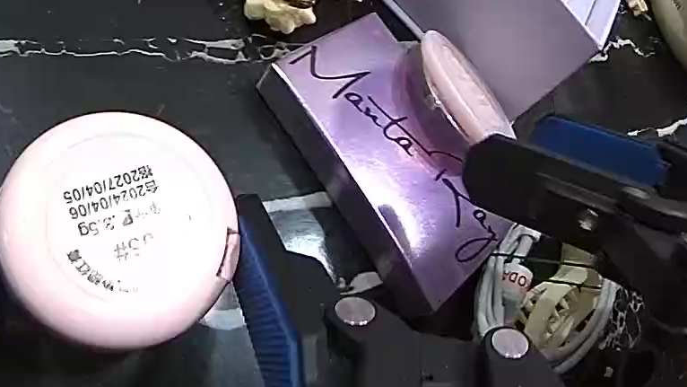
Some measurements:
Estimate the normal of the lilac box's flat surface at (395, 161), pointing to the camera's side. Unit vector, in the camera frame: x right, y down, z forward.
x=0.46, y=-0.31, z=-0.83
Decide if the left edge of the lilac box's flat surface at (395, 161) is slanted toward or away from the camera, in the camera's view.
toward
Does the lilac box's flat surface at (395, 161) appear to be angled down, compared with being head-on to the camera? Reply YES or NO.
NO
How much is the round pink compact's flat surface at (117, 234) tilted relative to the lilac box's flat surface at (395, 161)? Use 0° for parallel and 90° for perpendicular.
3 degrees
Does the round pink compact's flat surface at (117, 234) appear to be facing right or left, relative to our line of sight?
right
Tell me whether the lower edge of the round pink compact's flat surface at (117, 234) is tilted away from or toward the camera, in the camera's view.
toward
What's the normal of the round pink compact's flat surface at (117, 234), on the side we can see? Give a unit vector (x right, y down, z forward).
x=0.52, y=-0.31, z=-0.80
